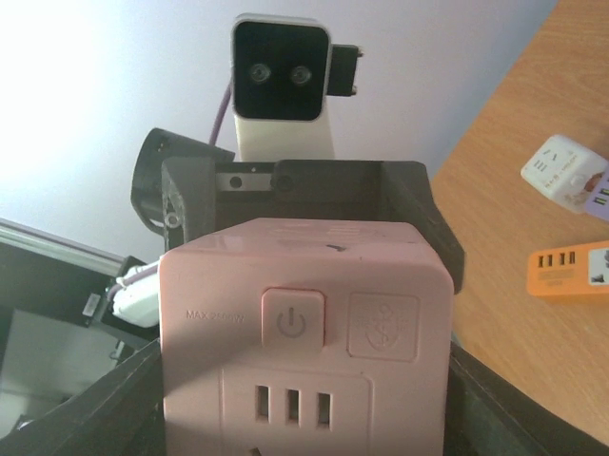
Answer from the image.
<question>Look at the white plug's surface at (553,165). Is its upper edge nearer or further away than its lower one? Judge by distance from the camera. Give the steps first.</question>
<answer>Normal (right, down, forward): x=-0.89, y=-0.33, z=-0.32
Result: further away</answer>
